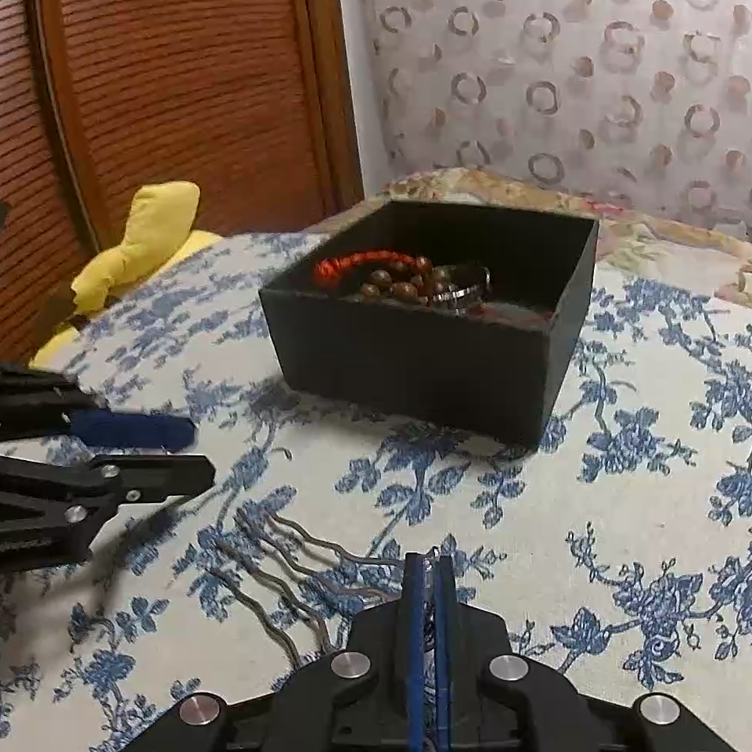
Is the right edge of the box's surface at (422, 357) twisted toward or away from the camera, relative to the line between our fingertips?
toward the camera
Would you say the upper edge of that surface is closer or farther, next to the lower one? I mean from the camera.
closer
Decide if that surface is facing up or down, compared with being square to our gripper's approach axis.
down
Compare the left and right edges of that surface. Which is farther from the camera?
the left edge
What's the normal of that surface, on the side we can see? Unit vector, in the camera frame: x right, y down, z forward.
(-0.48, 0.59, -0.64)
